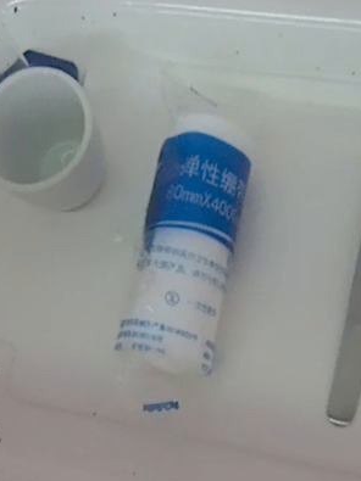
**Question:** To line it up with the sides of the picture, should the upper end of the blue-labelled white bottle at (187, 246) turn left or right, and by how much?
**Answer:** turn it left by 13 deg

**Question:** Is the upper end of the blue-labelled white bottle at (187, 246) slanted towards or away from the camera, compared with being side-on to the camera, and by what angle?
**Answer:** away from the camera by 17 deg

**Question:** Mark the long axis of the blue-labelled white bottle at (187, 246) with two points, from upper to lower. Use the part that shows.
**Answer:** (217, 114) and (159, 373)

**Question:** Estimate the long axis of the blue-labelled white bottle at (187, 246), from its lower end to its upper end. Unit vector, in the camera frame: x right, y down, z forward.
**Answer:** (0.23, -0.93, 0.30)

